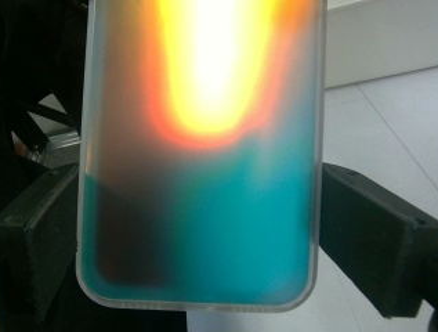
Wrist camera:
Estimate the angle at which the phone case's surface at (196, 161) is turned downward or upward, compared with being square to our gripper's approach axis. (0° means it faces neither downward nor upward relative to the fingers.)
up by 17 deg

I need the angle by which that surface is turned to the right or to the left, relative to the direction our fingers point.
left by 4 deg

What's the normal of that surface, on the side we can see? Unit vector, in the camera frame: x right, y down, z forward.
(0.11, 0.02, -0.99)

